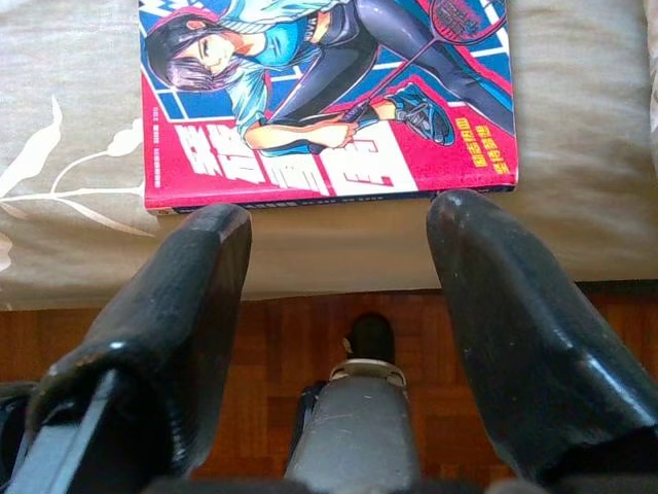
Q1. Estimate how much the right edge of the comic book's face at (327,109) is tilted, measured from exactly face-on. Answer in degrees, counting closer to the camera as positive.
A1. 8

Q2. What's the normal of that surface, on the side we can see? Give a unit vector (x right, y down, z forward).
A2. (-0.13, -0.01, -0.99)

